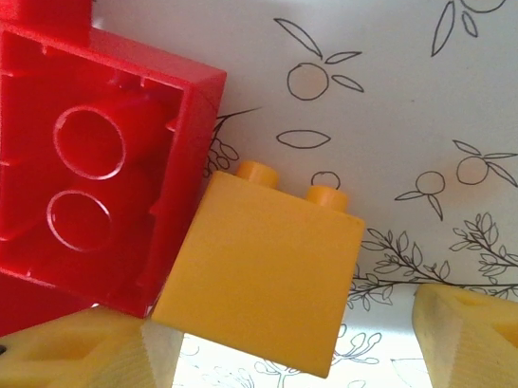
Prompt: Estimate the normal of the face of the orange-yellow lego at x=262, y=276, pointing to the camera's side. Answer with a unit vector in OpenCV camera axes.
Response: (0.05, -0.21, -0.98)

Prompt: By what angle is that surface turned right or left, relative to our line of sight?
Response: 4 degrees right

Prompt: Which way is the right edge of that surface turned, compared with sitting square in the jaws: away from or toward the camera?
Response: away

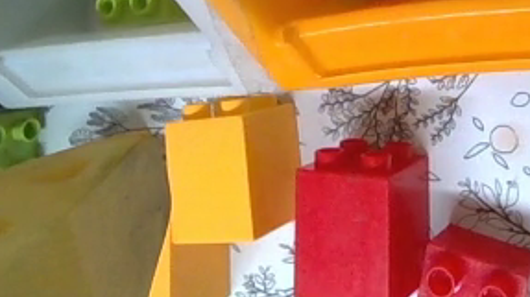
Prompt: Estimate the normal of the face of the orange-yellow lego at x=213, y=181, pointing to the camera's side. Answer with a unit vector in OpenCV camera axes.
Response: (-0.55, 0.16, -0.82)

